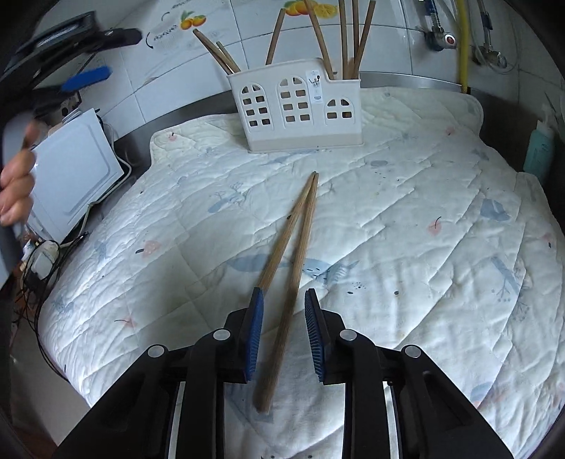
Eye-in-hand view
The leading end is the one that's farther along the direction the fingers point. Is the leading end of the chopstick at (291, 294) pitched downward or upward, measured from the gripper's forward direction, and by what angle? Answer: upward by 33 degrees
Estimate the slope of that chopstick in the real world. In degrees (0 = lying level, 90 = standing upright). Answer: 0 degrees
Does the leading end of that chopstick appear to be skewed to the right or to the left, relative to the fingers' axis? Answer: to the right
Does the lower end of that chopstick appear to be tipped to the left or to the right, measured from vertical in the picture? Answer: to the left
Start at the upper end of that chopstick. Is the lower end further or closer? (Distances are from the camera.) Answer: closer
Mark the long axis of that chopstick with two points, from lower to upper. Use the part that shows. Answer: (261, 412) and (317, 172)
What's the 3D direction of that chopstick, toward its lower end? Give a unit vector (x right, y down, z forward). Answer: (-0.22, 0.69, -0.69)
